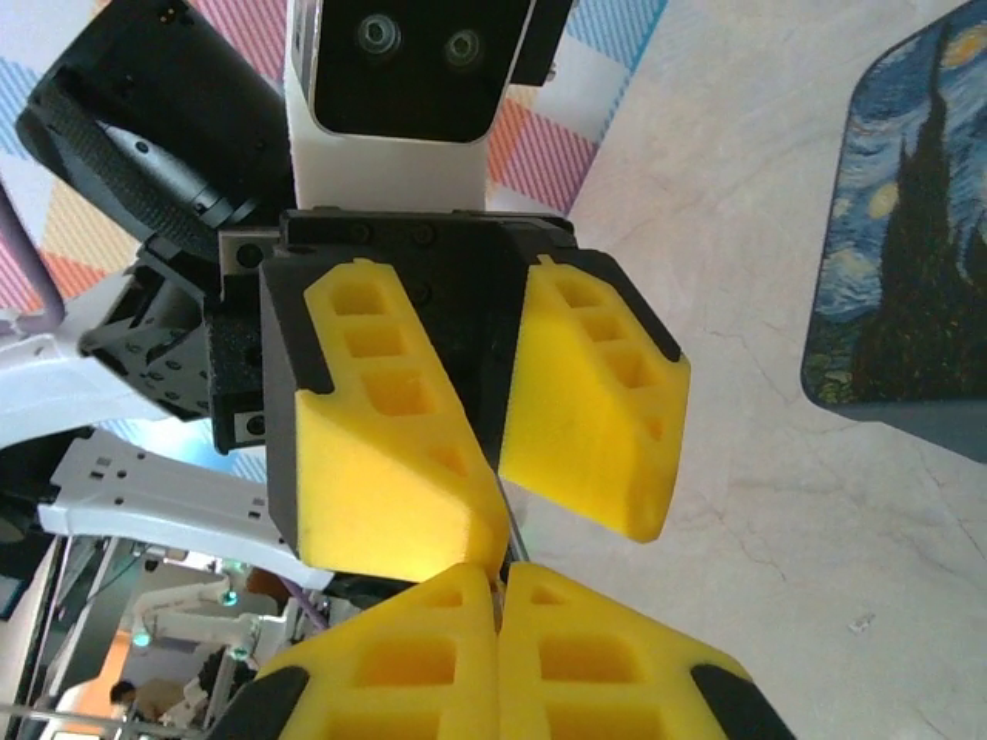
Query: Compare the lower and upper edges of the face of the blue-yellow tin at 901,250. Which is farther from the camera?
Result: the upper edge
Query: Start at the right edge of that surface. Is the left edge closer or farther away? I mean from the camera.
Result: farther away
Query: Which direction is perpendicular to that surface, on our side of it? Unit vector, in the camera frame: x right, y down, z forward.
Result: (-0.90, -0.31, -0.31)
